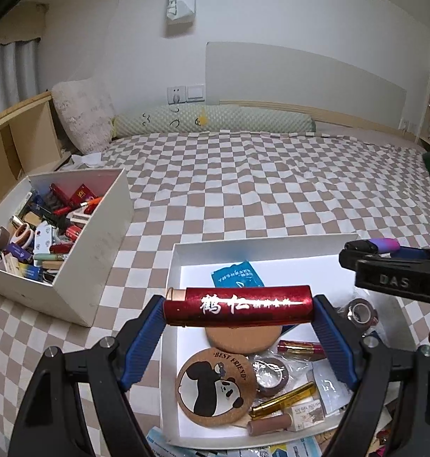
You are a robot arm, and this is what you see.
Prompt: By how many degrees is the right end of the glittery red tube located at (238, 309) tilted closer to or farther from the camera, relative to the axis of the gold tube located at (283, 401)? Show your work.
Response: Ends: right (313, 303); left (163, 308)
Axis, left to right (right, down, forward): x=1.00, y=-0.03, z=-0.08
Other ends: right (316, 385); left (249, 415)
Other axis, left to right: x=0.96, y=-0.20, z=0.20
Result: closer by 11 degrees

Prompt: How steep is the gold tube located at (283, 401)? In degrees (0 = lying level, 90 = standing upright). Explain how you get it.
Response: Ends: right (316, 385); left (249, 415)
Axis, left to right (right, down, forward): x=0.96, y=-0.20, z=0.20
Up: x=-0.05, y=-0.73, z=-0.69
Result: 3 degrees

